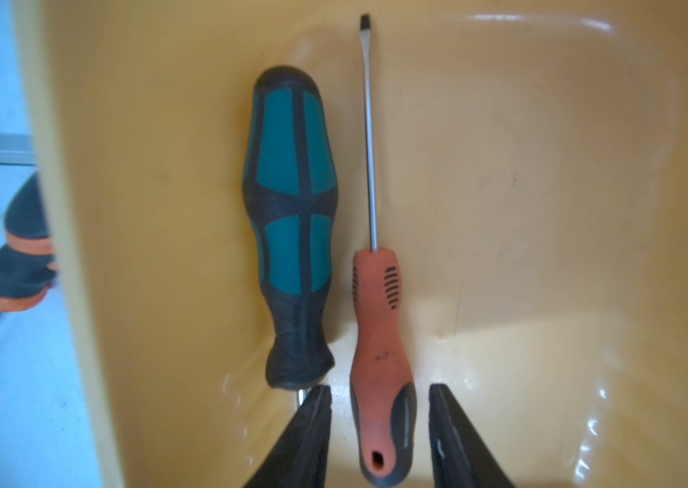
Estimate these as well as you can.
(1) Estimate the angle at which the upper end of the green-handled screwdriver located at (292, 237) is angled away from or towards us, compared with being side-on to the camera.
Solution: towards us by 17°
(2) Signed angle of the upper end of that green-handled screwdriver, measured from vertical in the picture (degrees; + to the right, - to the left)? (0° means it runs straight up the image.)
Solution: -3
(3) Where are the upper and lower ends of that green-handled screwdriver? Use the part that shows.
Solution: (284, 65) and (300, 402)
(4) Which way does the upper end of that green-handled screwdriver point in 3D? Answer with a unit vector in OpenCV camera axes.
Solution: (0.00, -0.97, -0.25)
